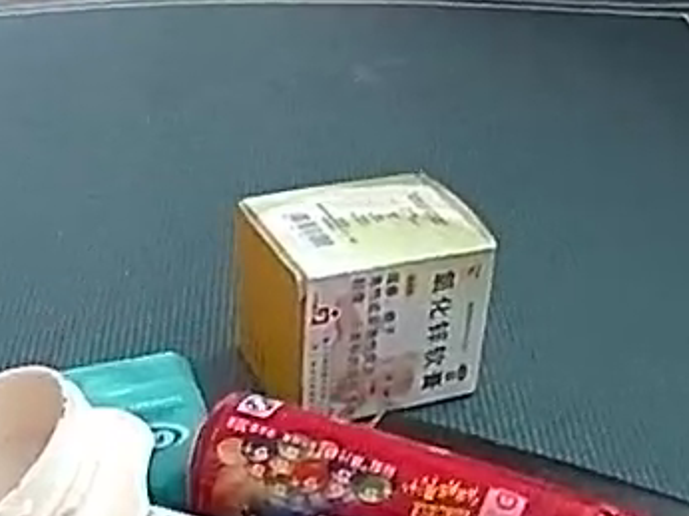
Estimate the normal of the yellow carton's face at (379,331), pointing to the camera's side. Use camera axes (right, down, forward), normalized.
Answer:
(0.41, 0.45, -0.79)
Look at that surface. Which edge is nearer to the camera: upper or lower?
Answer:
Upper.
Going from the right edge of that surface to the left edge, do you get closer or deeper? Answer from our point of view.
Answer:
Closer.
